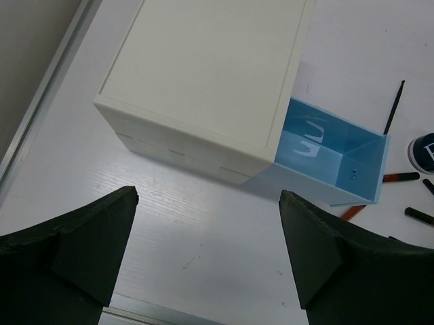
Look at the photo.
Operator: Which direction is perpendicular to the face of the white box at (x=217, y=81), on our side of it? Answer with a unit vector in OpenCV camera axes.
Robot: (0.12, -0.22, -0.97)
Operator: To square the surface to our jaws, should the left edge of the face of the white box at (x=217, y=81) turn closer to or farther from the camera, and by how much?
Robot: Turn it farther from the camera by 7°.
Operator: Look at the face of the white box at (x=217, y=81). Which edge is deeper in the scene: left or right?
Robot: Right.
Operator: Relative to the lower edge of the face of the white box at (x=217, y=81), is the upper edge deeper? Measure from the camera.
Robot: Yep.
